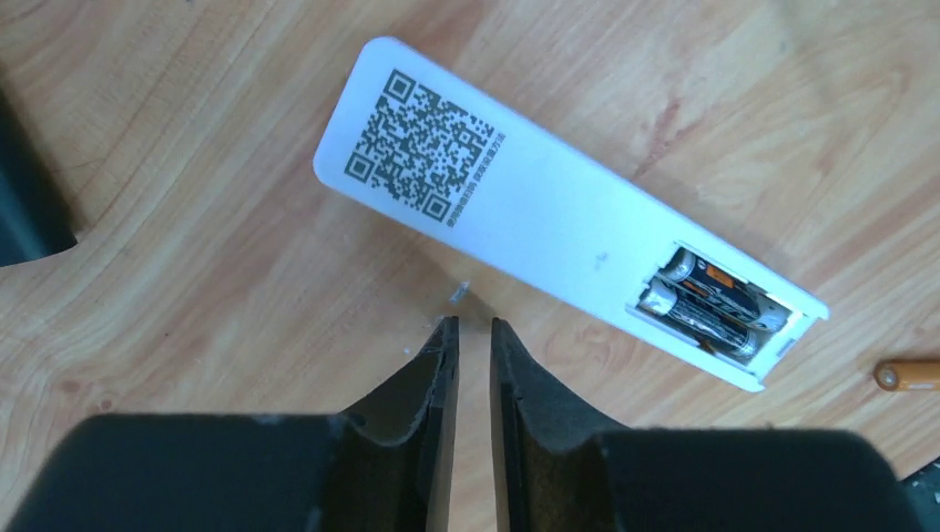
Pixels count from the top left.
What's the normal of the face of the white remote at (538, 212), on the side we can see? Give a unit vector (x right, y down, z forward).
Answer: [0.10, 0.43, -0.90]
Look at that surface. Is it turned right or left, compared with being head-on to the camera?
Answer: Right
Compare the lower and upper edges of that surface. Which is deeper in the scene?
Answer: Lower
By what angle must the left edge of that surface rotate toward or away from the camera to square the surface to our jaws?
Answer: Turn it away from the camera by 6 degrees
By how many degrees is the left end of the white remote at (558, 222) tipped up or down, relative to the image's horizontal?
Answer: Up by 30 degrees
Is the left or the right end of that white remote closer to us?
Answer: Left
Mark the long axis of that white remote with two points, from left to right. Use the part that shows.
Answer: (339, 97) and (798, 359)
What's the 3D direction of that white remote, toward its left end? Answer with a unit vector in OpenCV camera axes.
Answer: [-0.85, -0.42, -0.30]
